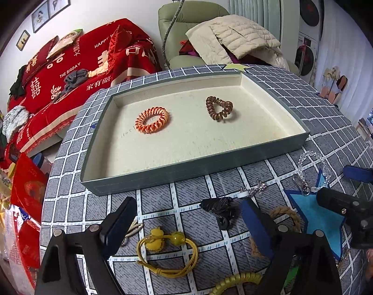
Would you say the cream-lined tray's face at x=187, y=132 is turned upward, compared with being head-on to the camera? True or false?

true

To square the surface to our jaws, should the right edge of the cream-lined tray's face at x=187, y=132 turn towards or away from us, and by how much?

turn it 5 degrees away from us

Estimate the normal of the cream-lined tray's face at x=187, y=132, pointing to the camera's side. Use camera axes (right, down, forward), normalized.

(-0.09, -0.66, -0.74)

